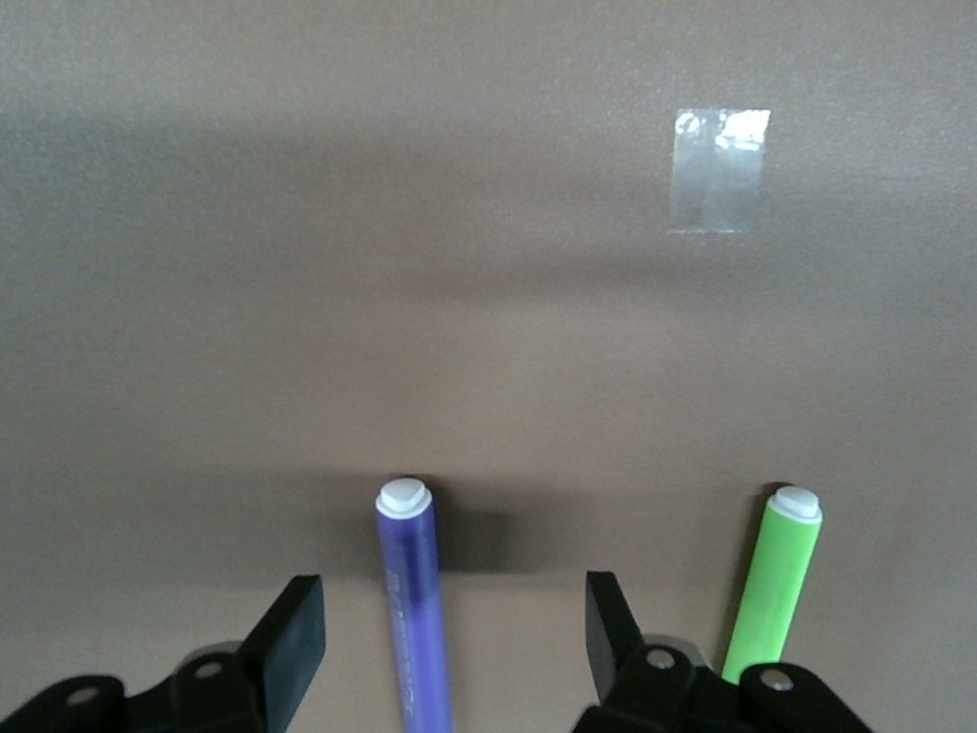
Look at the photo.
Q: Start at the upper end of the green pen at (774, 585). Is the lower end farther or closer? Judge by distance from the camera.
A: Farther
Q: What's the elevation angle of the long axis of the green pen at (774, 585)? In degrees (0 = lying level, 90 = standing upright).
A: 0 deg
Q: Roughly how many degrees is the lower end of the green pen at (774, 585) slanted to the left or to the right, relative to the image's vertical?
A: 17 deg left
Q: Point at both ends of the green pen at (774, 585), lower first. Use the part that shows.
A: (743, 688) and (802, 488)
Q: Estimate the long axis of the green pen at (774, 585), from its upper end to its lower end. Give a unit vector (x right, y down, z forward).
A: x=-0.08, y=0.95, z=0.32
